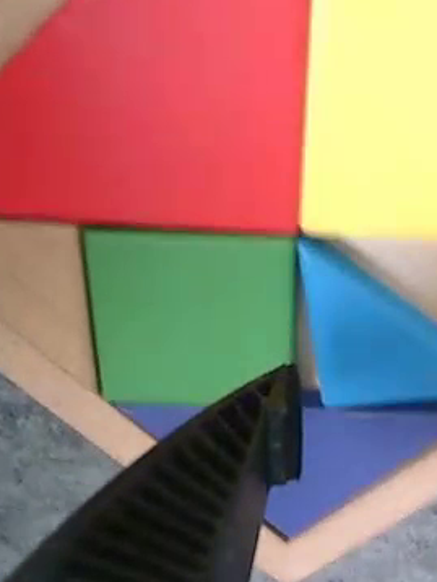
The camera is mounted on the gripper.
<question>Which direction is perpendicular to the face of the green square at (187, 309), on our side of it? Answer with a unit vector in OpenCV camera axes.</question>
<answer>(-0.20, 0.47, -0.86)</answer>
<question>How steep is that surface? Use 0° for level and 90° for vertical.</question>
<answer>1 degree.</answer>
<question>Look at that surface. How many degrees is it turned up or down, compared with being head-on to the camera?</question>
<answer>Down by 30 degrees.</answer>
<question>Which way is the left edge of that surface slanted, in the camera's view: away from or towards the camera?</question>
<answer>Away from the camera.</answer>
